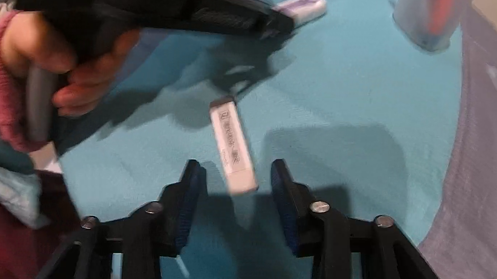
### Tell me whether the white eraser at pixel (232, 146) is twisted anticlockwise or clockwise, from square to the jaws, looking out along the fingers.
Anticlockwise.

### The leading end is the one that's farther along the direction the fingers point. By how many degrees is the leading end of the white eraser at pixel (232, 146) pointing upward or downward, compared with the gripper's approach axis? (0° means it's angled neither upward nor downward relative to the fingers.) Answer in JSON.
{"direction": "up", "degrees": 47}

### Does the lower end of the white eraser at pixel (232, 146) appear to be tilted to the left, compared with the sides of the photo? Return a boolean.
False

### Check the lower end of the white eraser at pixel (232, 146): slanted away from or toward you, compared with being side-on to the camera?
Toward.

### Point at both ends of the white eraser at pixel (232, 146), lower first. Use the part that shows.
(245, 193) and (219, 99)

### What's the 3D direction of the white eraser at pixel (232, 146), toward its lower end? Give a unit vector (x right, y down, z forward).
[0.29, 0.91, -0.31]

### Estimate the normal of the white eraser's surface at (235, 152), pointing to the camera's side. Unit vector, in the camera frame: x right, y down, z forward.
[-0.08, -0.30, -0.95]

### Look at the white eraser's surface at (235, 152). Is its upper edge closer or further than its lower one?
Further.

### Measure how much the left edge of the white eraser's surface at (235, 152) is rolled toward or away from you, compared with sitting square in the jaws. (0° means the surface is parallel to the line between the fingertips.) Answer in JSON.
{"direction": "away", "degrees": 8}

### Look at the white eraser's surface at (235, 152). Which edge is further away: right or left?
Left.

